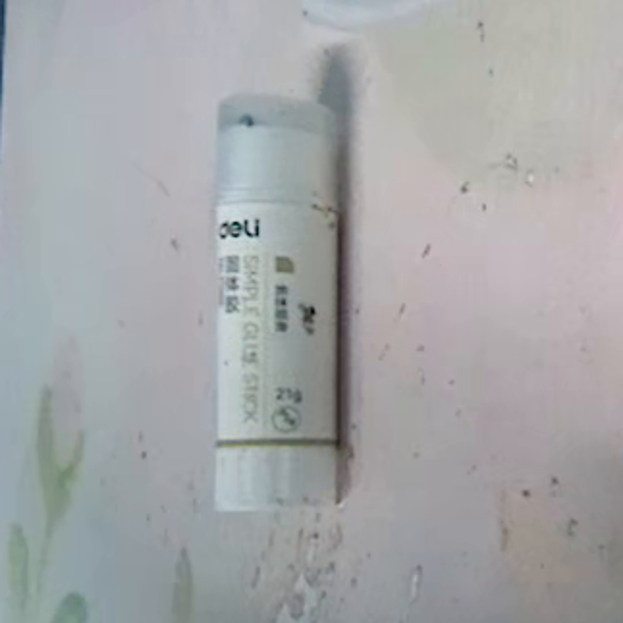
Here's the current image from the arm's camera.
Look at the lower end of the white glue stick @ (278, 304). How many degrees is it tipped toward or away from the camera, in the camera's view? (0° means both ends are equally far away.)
7° toward
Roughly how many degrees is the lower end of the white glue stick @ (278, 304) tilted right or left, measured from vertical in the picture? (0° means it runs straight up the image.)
0°
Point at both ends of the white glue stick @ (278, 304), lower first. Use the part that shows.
(279, 509) and (278, 95)
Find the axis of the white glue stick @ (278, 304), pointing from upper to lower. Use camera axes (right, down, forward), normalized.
[-0.02, 0.99, -0.11]
